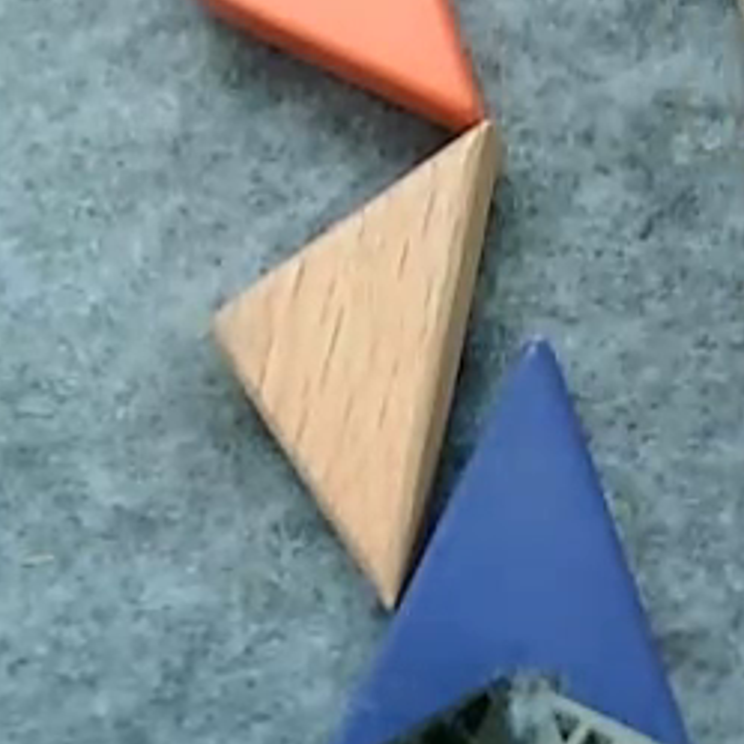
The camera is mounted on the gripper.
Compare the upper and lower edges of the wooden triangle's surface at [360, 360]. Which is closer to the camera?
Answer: Lower.
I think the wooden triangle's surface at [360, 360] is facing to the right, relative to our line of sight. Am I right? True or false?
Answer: False.
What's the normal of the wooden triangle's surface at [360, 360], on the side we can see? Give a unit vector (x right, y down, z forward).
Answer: (-0.27, -0.16, -0.95)
